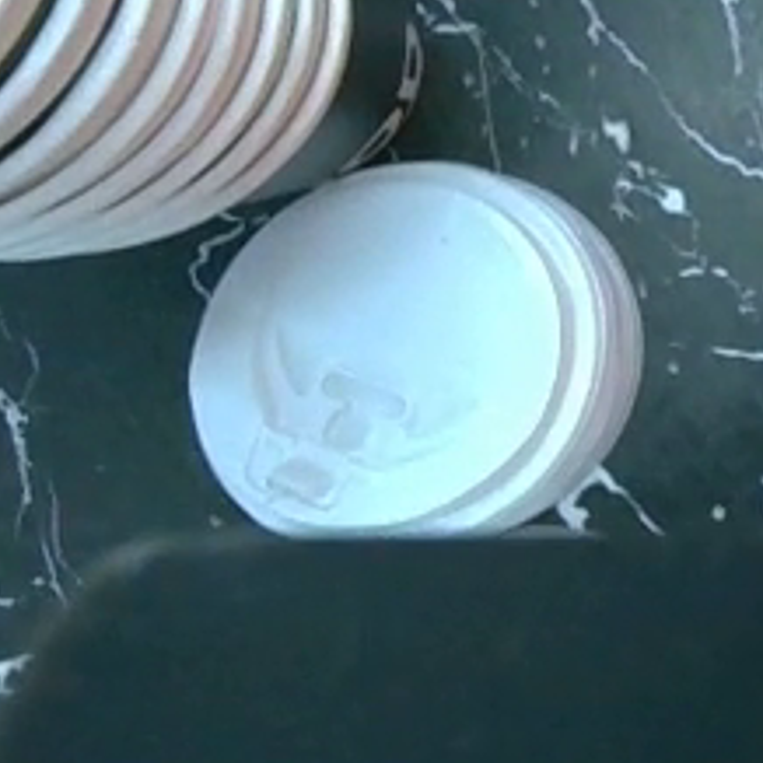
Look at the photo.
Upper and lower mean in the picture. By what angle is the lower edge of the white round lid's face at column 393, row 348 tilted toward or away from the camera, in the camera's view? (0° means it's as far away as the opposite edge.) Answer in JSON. {"direction": "toward", "degrees": 3}
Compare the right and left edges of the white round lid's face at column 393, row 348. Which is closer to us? the right edge
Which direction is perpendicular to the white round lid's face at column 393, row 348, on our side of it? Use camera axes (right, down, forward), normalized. (-0.33, -0.03, -0.94)
